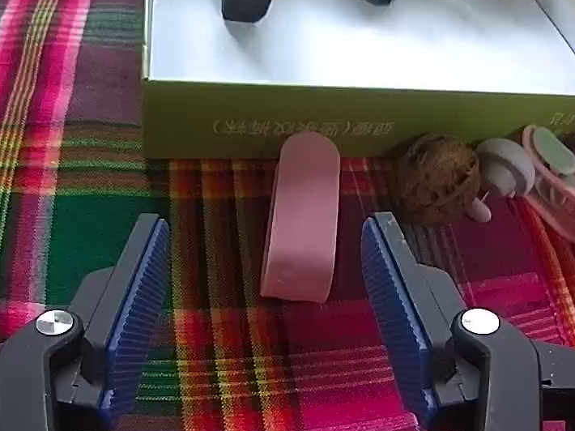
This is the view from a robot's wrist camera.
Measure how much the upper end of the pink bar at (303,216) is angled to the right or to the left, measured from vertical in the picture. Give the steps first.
Ends: upper (306,130); lower (298,302)
Result: To the right by 3°

